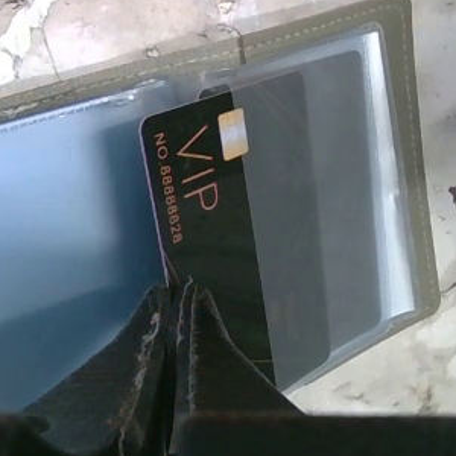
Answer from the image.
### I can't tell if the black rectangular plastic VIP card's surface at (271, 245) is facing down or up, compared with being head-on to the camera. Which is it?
down

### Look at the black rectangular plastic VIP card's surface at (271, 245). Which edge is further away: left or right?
the right edge

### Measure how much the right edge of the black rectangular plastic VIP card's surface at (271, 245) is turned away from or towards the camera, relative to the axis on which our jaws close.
44 degrees away from the camera

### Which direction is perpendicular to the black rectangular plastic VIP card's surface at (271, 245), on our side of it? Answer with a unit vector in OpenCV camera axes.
(0.72, 0.09, -0.69)

